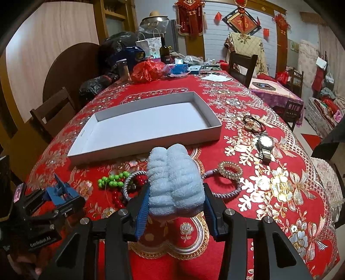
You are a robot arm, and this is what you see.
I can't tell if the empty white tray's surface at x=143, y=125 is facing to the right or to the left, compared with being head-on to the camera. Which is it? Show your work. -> Normal (right, down, forward): (-0.12, -0.77, -0.63)
Result: left
